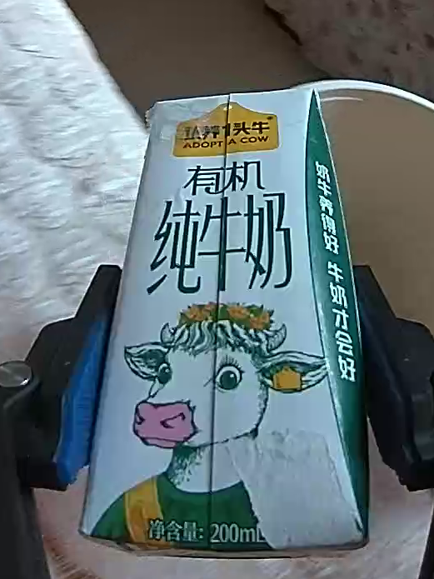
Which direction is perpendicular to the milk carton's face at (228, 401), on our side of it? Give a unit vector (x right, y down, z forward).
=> x=-0.15, y=-0.50, z=-0.85
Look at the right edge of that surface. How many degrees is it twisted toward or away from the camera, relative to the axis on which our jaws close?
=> 8 deg toward
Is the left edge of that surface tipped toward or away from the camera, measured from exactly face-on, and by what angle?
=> 8 deg away
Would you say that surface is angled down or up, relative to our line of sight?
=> up
